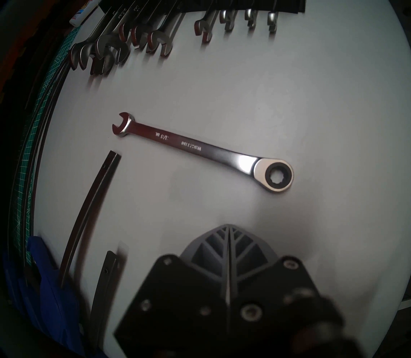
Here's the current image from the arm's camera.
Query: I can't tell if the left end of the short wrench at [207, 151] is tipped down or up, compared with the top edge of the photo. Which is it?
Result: up
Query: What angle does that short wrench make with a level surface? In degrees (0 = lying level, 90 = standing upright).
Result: 0°
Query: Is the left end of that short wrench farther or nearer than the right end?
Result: farther
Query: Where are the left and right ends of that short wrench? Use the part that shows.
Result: [113, 121] and [292, 180]
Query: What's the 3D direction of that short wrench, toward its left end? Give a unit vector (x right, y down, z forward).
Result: x=-0.87, y=-0.34, z=0.36
